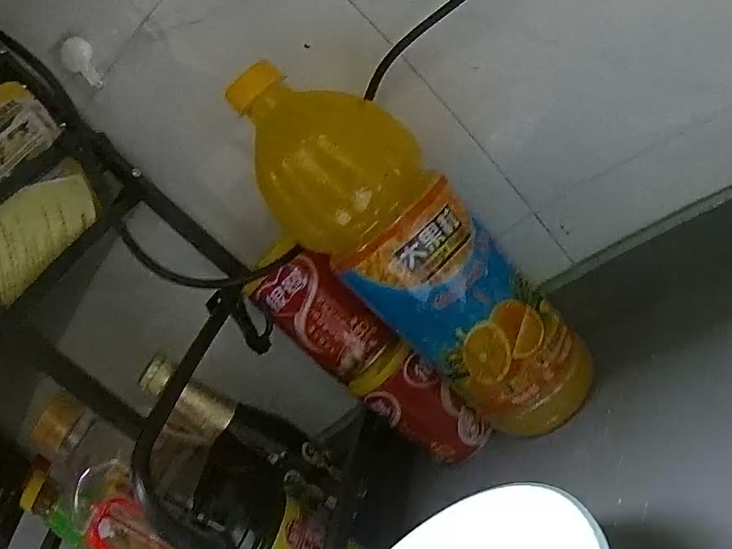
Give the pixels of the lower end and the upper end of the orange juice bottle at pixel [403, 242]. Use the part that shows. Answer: [564, 422] and [242, 74]
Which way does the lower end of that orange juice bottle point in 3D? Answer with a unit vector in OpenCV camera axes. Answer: [0.69, 0.71, 0.14]
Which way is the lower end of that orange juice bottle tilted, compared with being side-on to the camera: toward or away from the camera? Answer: away
